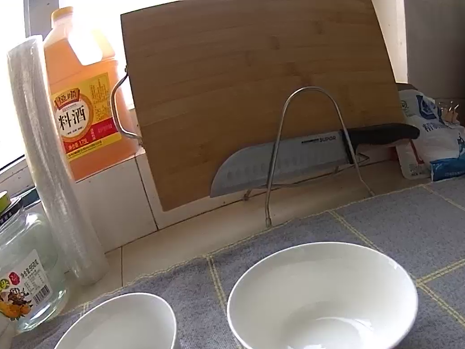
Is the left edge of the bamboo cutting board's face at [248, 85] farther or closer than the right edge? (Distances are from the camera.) closer
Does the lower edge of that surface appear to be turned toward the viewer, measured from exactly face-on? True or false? true
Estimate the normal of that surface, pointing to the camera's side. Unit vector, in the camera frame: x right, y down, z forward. (0.25, -0.09, -0.96)
